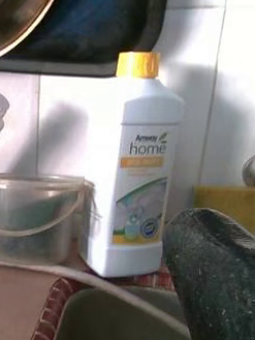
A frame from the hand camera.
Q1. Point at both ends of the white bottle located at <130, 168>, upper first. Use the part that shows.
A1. <140, 53> and <119, 278>

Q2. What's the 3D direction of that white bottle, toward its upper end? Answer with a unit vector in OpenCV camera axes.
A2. x=0.07, y=-0.98, z=-0.19

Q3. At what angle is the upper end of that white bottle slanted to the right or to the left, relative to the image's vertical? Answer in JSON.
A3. {"direction": "right", "degrees": 5}

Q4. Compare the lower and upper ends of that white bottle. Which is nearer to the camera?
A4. Upper.

